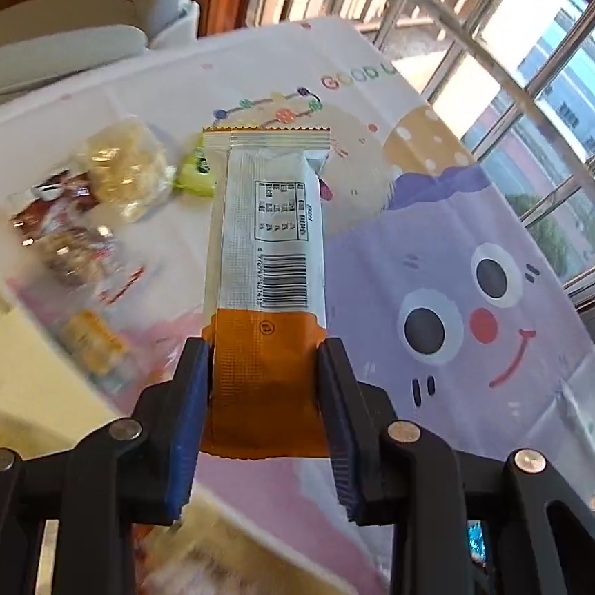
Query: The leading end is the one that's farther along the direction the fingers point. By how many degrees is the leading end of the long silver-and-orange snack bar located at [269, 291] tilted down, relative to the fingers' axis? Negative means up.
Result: -43
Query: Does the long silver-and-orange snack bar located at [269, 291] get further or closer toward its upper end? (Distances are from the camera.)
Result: Further
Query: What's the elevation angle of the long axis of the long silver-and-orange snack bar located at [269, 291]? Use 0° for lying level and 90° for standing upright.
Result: 6 degrees
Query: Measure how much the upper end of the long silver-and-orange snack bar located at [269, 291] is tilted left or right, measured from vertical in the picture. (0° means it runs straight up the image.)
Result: 1 degree right
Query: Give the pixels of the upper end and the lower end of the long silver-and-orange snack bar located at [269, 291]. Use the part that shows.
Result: [271, 122] and [265, 460]
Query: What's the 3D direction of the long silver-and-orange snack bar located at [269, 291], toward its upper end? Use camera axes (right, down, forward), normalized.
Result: x=-0.01, y=-0.91, z=0.42
